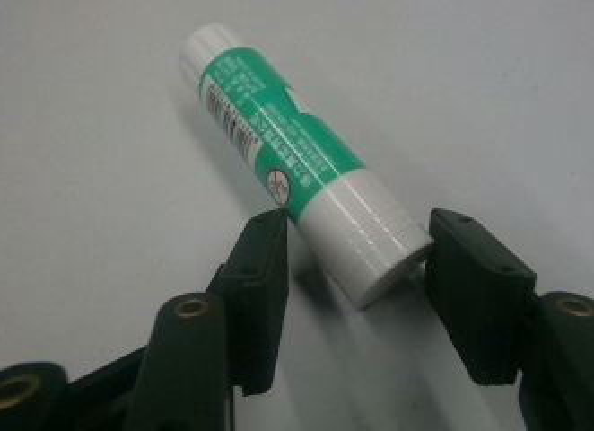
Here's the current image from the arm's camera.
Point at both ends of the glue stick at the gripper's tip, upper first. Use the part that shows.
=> x=193, y=33 and x=398, y=283
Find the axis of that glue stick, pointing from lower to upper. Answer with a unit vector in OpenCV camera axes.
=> x=-0.58, y=-0.75, z=0.31
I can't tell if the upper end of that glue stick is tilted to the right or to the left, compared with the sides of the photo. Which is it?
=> left
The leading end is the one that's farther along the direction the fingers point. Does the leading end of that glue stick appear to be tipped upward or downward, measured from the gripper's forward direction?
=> up
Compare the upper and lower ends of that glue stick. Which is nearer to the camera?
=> lower
